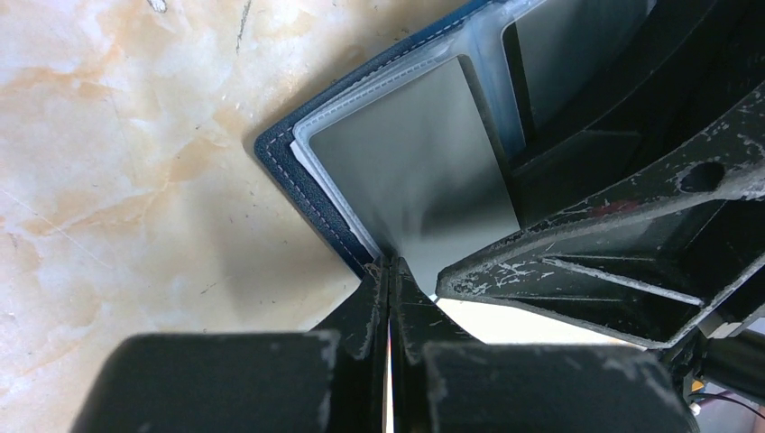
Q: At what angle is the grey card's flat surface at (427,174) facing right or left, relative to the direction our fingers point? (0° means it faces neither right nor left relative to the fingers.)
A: Right by 15°.
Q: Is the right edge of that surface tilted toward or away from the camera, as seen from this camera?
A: Away.
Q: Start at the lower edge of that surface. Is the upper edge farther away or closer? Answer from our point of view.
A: Closer.
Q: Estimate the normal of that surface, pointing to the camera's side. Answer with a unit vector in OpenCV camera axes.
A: [0.21, 0.42, -0.88]
